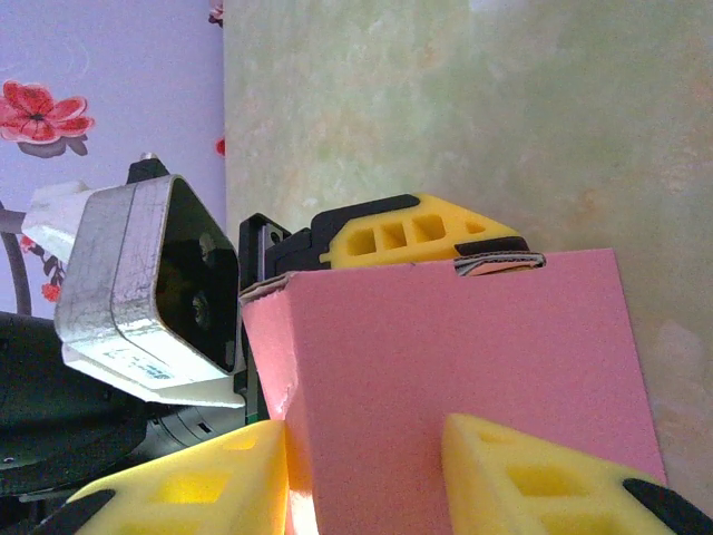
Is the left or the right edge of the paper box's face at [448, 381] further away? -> right
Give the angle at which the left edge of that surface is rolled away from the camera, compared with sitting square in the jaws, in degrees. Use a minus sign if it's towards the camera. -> -29
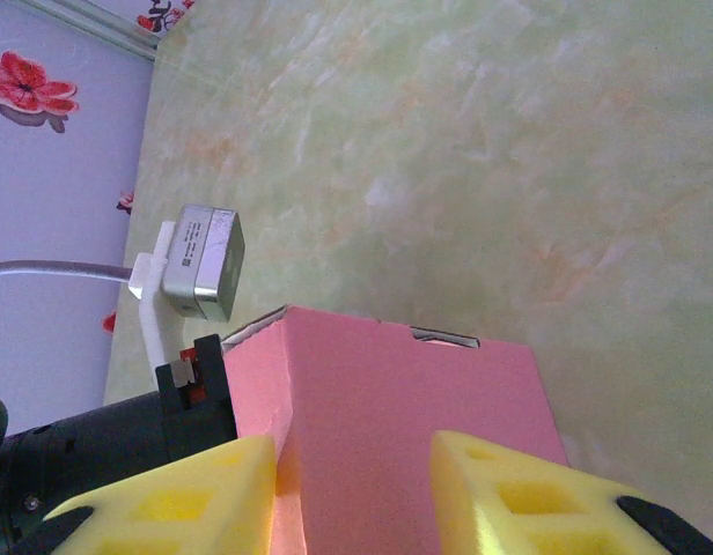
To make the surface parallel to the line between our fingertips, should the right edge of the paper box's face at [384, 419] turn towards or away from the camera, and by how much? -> turn it 42° towards the camera
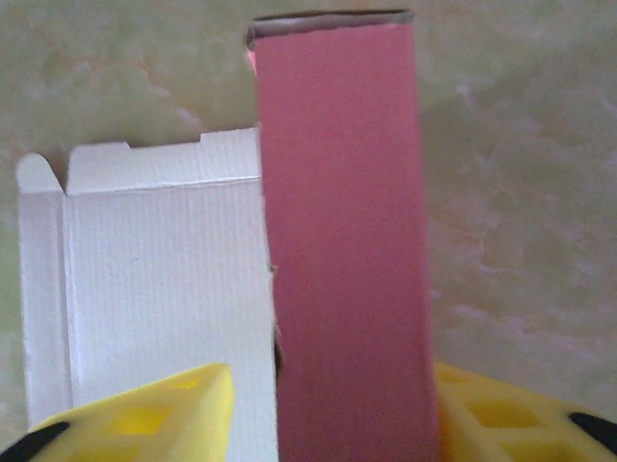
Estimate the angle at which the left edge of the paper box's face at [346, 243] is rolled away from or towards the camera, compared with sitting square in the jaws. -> 1° towards
